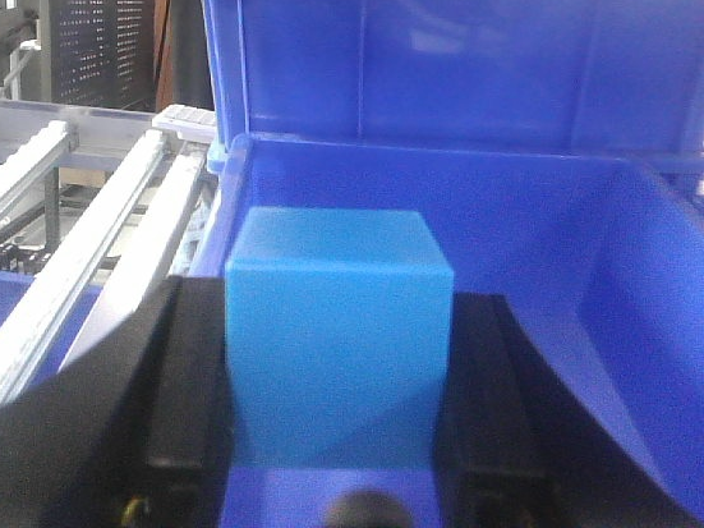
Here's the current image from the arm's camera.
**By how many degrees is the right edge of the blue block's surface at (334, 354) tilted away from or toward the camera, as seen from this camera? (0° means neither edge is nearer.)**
0°.

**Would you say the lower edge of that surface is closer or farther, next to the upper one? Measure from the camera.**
Farther.

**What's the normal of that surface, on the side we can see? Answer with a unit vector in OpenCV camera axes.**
x=0.03, y=0.45, z=-0.89

